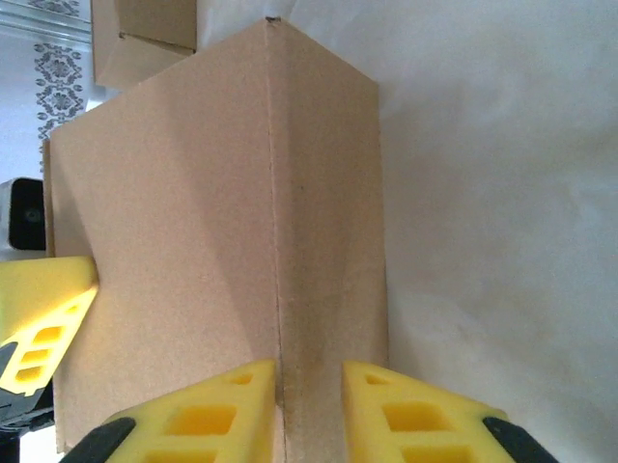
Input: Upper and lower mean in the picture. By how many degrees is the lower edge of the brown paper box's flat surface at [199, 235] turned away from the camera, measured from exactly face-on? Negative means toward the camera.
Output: 2
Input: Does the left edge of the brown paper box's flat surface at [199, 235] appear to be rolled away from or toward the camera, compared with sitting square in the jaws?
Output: Away
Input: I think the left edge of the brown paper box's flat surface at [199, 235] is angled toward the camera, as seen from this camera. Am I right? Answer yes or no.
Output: No
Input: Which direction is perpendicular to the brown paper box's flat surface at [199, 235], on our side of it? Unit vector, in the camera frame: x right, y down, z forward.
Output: (-0.59, 0.02, -0.80)
